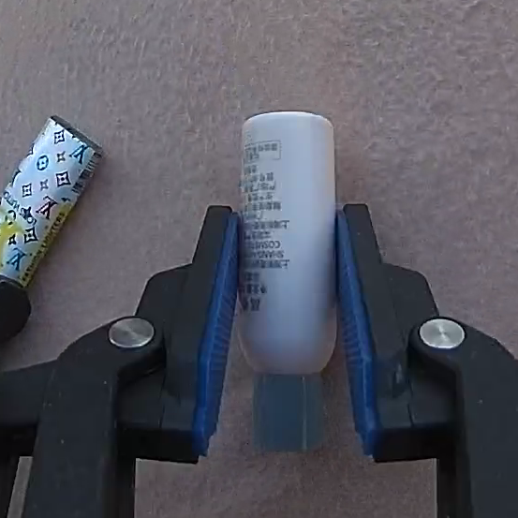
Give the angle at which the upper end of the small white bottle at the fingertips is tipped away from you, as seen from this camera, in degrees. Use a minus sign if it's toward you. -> -3
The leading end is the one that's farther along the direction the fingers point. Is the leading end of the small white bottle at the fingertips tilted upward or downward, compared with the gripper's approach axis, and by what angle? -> up by 57°
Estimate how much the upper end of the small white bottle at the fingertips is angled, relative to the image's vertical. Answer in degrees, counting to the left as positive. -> 0
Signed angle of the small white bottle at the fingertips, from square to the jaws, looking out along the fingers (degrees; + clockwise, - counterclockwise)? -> 0
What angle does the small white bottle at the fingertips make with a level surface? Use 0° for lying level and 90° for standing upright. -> 5°
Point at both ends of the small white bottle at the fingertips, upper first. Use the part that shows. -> column 289, row 111 and column 289, row 450
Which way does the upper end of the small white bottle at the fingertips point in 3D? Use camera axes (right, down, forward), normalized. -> x=0.01, y=-1.00, z=-0.01
